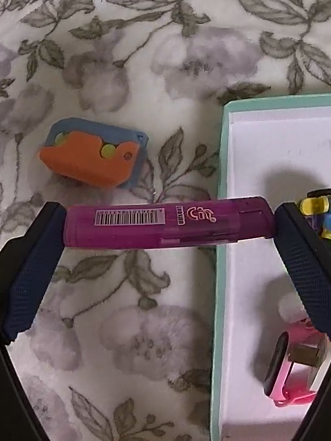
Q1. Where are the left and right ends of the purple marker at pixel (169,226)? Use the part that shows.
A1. (63,227) and (273,217)

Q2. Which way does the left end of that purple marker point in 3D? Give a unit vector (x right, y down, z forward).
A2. [-1.00, 0.05, -0.02]

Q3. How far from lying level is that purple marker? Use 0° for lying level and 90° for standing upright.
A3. 14°.

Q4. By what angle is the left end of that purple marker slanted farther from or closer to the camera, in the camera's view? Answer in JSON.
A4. {"direction": "closer", "degrees": 2}

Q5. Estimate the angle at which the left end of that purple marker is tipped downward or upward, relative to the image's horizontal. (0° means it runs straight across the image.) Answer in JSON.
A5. {"direction": "down", "degrees": 3}

